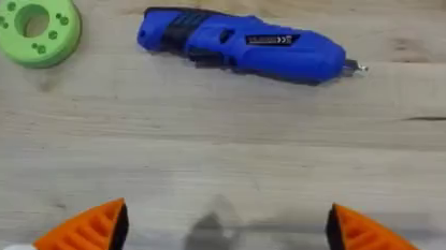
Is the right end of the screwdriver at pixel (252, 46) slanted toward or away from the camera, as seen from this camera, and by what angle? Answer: Toward the camera by 7 deg.
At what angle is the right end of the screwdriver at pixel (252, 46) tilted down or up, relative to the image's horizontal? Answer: Down by 12 deg.
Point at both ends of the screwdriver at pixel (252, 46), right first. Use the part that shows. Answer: (366, 70) and (139, 23)
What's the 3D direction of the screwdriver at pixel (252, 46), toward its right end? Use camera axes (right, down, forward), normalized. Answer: x=0.96, y=0.22, z=-0.14
